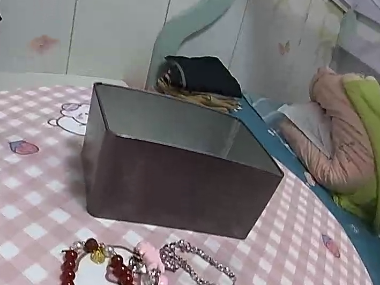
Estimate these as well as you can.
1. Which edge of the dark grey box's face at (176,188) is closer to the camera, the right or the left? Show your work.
Normal (right, down, forward): [0.29, 0.50, -0.81]
Result: left
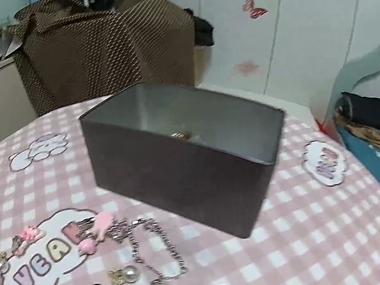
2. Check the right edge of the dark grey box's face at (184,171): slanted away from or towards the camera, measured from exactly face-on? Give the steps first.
Normal (right, down, forward): [-0.37, 0.48, -0.80]
Result: towards
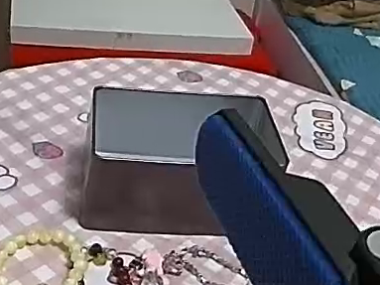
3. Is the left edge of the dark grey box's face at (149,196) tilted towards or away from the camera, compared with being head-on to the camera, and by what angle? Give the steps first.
Normal (right, down, forward): [0.10, 0.58, -0.81]
Result: 3 deg towards
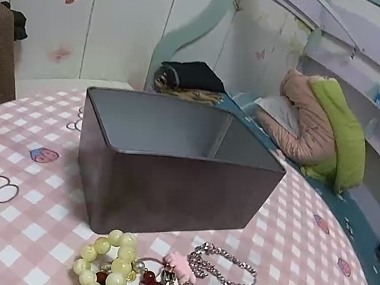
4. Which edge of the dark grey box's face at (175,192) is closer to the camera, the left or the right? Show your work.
Normal (right, down, forward): [0.37, 0.55, -0.75]
Result: left
